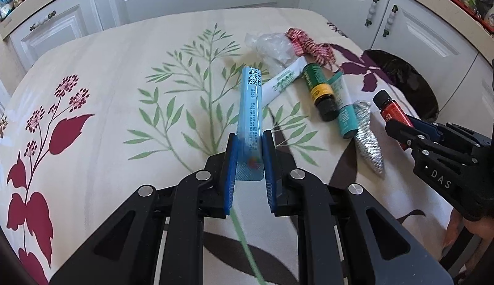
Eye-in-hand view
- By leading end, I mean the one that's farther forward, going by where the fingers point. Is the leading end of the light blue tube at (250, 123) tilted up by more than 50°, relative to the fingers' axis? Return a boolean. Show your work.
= Ends: upper (251, 66); lower (249, 180)
Axis, lower to upper (right, down, forward): (0.02, -0.94, 0.34)
Fingers: (0.00, -0.51, 0.86)
Result: false
